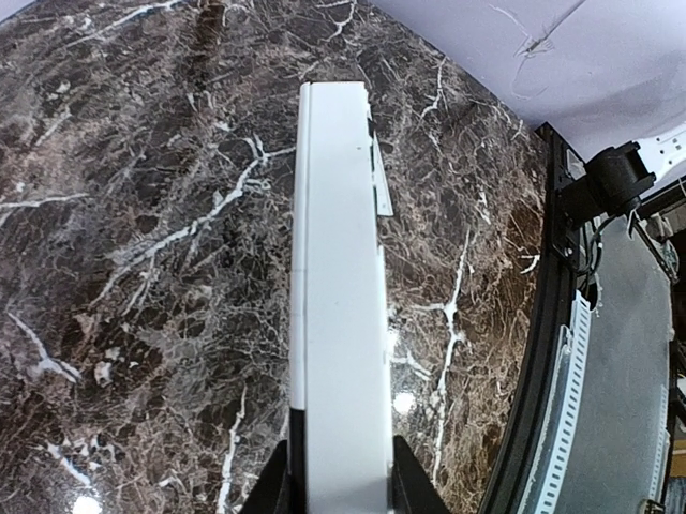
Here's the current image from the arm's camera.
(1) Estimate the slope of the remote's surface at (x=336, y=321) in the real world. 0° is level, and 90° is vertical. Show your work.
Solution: Normal (right, down, forward): (0.05, -0.38, -0.92)
Up: (0.41, -0.35, -0.84)
Result: 21 deg
